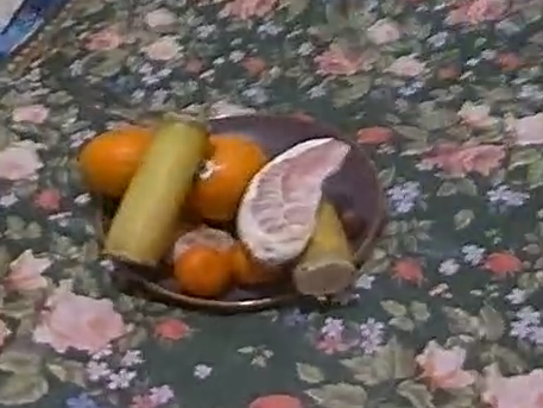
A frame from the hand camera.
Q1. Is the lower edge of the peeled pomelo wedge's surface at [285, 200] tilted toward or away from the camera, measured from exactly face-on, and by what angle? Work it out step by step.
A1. Normal (right, down, forward): (-0.16, -0.71, -0.69)
Result: 46° toward the camera

